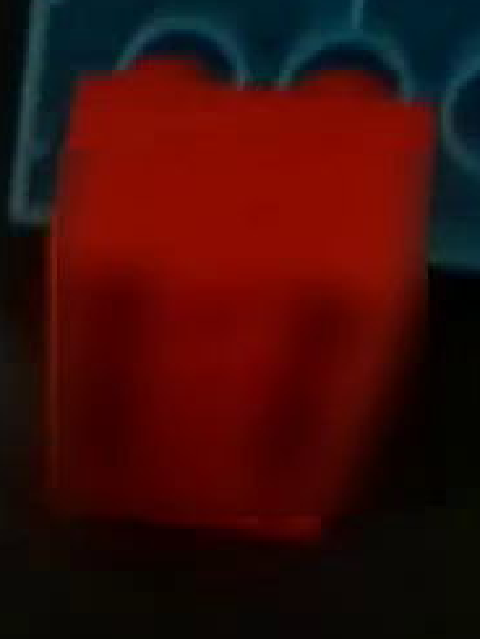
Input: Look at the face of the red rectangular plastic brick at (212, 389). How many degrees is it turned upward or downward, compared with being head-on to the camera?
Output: downward by 60 degrees
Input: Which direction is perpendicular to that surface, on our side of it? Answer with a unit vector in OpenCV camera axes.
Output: (-0.07, 0.85, -0.52)
